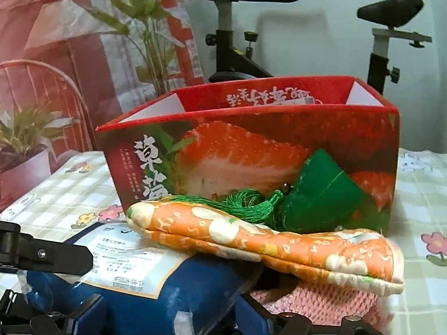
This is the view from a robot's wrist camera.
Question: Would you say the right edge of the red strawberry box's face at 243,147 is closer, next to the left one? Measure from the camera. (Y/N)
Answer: Y

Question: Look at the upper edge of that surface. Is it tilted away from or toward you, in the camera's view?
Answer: toward me

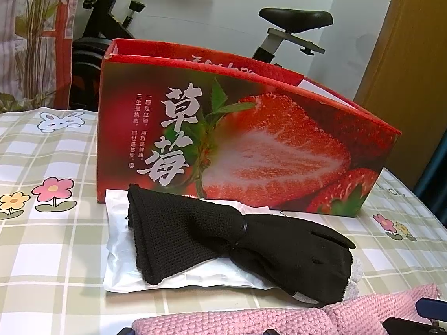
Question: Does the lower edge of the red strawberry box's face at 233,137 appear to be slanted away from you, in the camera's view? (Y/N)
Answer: Y

